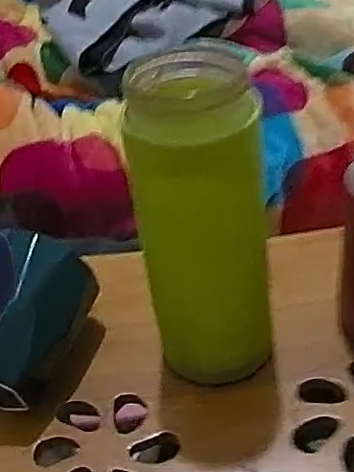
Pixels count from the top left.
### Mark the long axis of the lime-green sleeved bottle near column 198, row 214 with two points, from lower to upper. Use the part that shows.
column 219, row 383 and column 182, row 43

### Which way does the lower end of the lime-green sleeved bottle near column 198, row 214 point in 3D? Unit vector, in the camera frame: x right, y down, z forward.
[0.10, 0.79, 0.60]

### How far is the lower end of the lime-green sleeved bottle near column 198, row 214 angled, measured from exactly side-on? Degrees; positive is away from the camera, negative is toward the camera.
39

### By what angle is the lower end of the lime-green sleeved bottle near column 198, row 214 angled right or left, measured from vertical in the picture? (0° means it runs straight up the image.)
Right by 6°.

